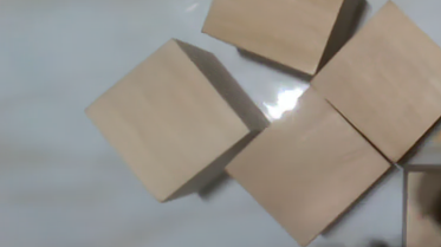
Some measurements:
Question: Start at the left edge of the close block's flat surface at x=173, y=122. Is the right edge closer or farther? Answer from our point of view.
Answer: closer

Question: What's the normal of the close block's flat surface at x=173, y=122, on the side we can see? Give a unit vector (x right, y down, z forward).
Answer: [-0.30, -0.03, -0.95]

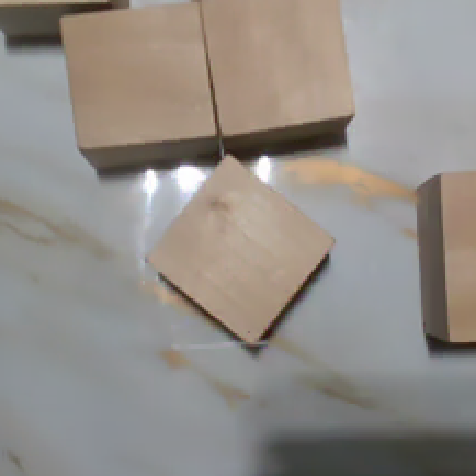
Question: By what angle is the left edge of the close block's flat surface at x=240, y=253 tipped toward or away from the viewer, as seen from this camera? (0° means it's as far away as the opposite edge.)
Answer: away by 3°

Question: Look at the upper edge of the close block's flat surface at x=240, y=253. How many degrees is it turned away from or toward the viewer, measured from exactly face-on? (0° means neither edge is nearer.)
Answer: toward by 3°

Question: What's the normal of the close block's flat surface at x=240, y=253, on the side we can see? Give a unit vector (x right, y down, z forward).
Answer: [-0.06, 0.03, -1.00]

